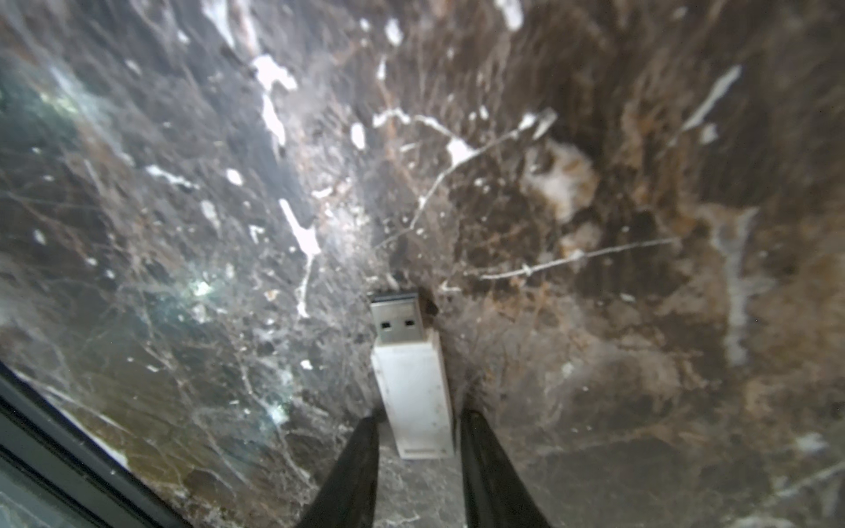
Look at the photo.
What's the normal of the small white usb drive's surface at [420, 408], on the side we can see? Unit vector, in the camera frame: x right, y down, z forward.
[-0.08, 0.47, -0.88]
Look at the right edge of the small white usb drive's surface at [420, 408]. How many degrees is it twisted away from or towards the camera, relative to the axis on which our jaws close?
4 deg towards the camera
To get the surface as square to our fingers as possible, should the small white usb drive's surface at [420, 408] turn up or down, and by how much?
turn it 1 deg up
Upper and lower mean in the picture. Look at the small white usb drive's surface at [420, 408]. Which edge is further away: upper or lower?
the lower edge
